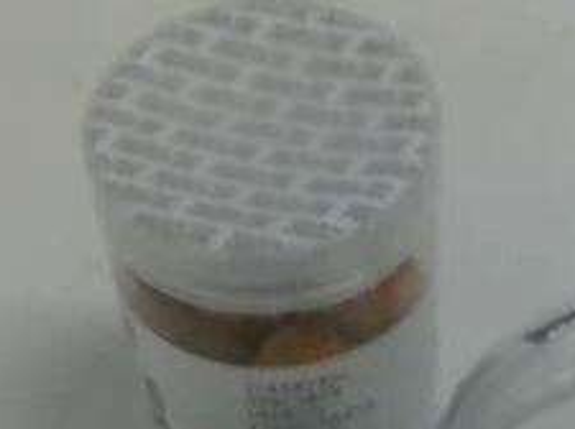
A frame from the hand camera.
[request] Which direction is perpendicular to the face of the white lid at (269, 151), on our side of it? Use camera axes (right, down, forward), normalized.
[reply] (-0.08, -0.67, -0.73)
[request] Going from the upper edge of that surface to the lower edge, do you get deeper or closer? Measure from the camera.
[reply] closer
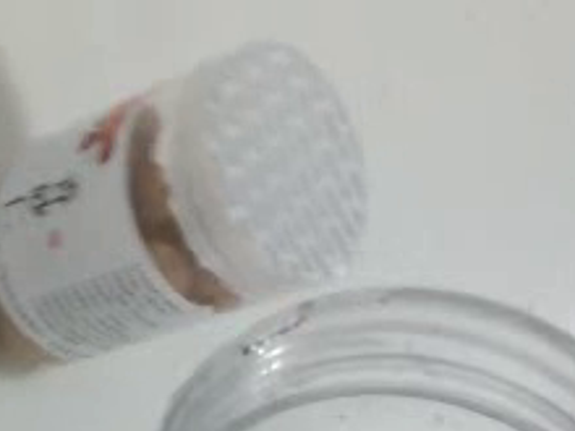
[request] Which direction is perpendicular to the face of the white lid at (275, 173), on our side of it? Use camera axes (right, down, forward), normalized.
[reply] (0.75, -0.24, -0.61)
